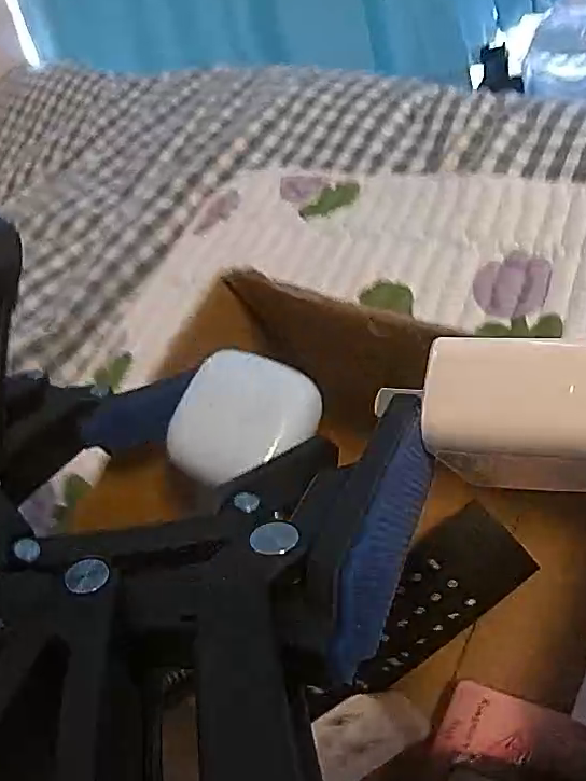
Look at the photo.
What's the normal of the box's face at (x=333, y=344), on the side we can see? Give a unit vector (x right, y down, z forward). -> x=-0.48, y=0.82, z=-0.30
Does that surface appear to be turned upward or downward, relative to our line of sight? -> downward
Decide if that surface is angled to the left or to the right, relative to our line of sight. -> to the left
